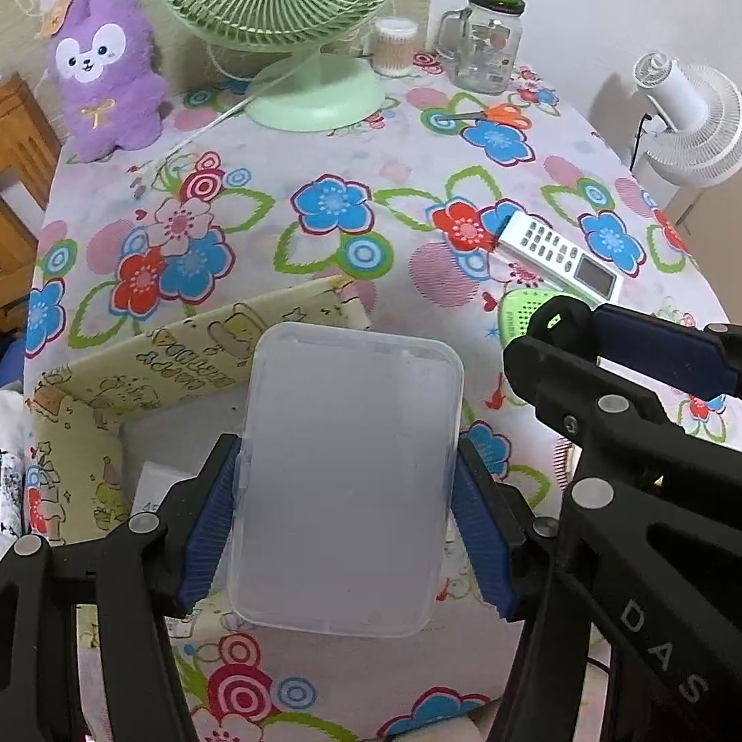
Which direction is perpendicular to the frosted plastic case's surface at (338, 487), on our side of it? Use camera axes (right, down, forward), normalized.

x=0.09, y=-0.15, z=-0.98

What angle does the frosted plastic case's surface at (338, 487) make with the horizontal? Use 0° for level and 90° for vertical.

12°

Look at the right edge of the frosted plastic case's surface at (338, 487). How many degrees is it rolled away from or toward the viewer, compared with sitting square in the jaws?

0°

